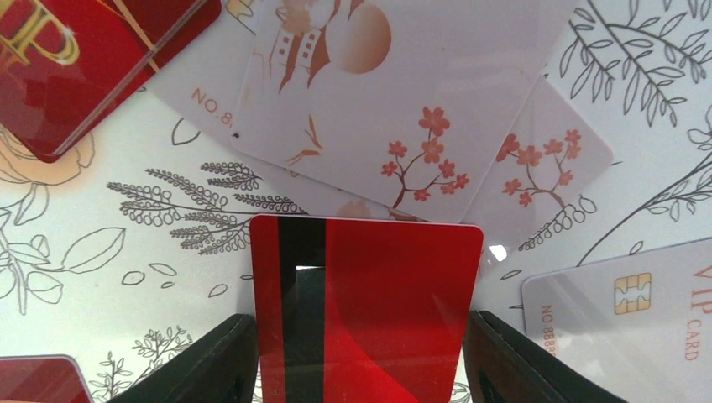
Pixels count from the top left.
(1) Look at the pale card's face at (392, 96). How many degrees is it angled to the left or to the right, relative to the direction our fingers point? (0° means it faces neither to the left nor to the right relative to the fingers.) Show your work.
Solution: Normal (right, down, forward): (-0.01, 0.35, -0.94)
Fingers: (0.03, -0.42, 0.91)
Result: right by 1 degree
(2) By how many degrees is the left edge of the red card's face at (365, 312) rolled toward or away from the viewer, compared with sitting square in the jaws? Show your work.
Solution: Normal (right, down, forward): (-0.02, 0.35, -0.94)
Line between the fingertips: (1.00, -0.01, -0.04)
Result: toward by 1 degree
